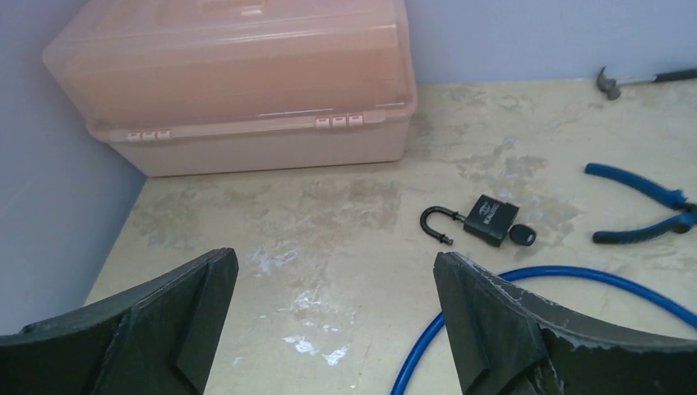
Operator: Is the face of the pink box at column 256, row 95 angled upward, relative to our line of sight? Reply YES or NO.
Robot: NO
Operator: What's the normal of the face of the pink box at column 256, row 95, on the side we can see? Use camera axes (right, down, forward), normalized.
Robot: (-0.02, 0.76, -0.66)
